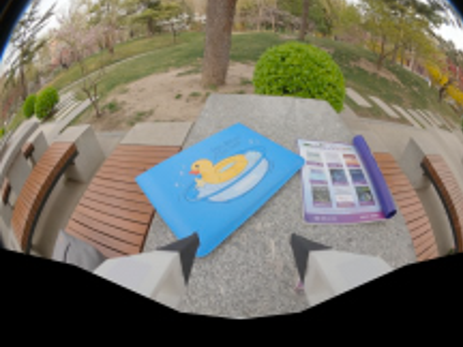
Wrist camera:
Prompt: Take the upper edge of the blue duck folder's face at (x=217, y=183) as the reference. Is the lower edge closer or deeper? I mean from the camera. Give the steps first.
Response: Normal (right, down, forward): (0.01, -0.67, -0.74)
Result: Closer.

